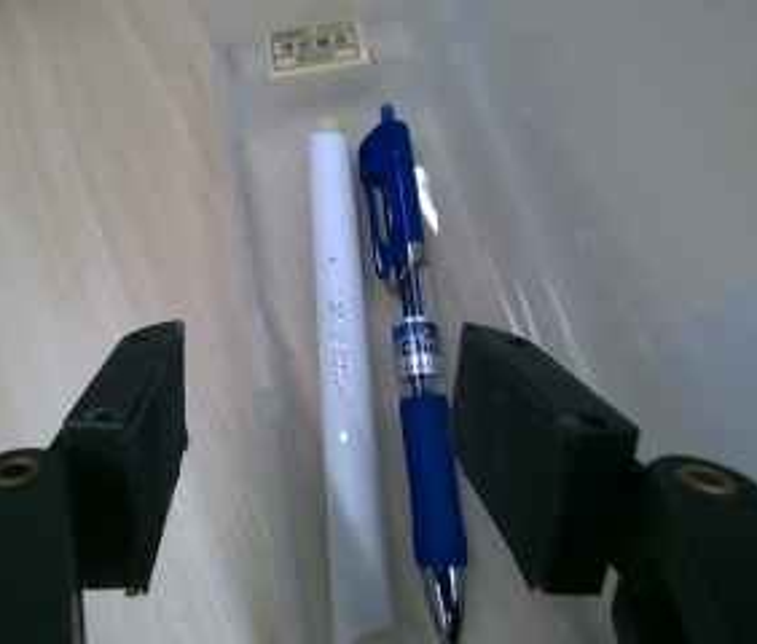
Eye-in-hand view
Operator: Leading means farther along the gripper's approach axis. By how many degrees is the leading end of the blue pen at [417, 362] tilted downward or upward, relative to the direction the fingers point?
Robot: 48 degrees up
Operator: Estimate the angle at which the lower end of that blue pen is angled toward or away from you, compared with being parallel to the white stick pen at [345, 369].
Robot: 2 degrees toward
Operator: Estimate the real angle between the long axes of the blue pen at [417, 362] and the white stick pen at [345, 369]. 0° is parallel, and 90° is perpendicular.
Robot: 2 degrees
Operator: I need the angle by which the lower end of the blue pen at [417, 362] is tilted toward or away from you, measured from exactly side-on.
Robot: 23 degrees toward
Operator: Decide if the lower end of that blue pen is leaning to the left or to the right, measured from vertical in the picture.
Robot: right
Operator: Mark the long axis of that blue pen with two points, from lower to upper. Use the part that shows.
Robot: [456, 639] and [379, 107]
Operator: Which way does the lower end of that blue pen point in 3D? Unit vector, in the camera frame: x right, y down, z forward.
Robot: (0.11, 0.91, -0.40)
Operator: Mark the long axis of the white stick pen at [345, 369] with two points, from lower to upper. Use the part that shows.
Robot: [362, 642] and [327, 116]
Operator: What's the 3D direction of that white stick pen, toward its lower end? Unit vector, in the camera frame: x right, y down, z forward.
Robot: (0.08, 0.92, -0.37)
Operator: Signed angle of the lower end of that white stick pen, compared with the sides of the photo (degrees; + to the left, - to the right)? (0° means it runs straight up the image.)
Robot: -4
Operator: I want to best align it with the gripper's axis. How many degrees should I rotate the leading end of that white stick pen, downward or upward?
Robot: turn it 50 degrees down
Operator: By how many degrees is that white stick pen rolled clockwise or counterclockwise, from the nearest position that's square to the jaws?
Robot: 1 degree CCW
